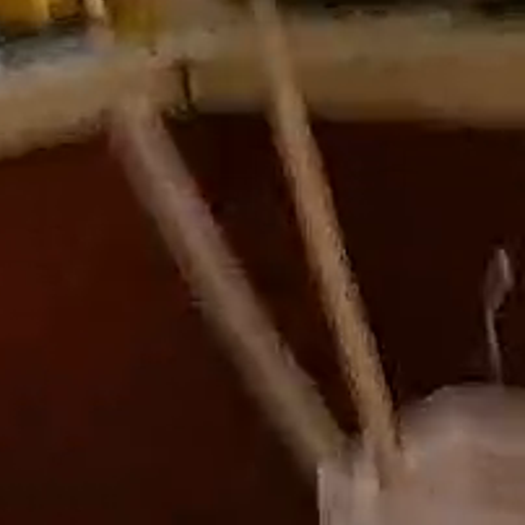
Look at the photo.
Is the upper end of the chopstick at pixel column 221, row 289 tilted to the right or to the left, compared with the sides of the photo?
left

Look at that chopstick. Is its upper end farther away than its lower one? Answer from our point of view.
no

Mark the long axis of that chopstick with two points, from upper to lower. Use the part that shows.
column 118, row 104 and column 333, row 470

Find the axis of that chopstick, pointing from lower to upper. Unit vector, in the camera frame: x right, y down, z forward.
[-0.52, -0.85, -0.14]

